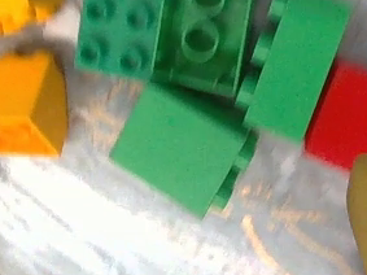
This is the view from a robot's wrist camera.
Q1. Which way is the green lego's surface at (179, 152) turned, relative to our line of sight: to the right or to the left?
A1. Left

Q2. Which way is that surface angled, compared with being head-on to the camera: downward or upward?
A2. Down

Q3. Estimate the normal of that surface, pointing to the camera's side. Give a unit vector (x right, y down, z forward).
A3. x=-0.21, y=0.33, z=-0.92

